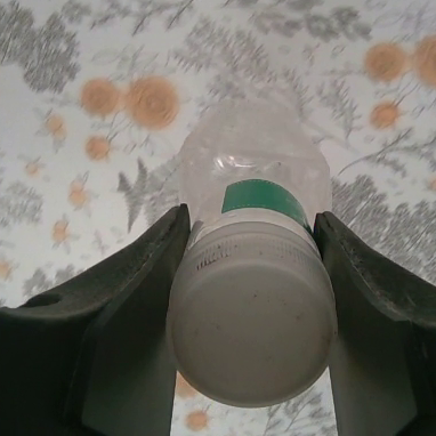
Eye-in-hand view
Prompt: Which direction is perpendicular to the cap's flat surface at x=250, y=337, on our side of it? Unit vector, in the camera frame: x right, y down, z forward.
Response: (-0.08, 0.28, -0.96)

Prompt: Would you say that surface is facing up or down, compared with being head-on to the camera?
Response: Down.

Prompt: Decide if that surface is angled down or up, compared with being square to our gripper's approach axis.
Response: Up.

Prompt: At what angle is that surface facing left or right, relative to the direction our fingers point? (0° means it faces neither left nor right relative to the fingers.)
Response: Right by 1°.

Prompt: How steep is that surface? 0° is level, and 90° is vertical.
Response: 4°.

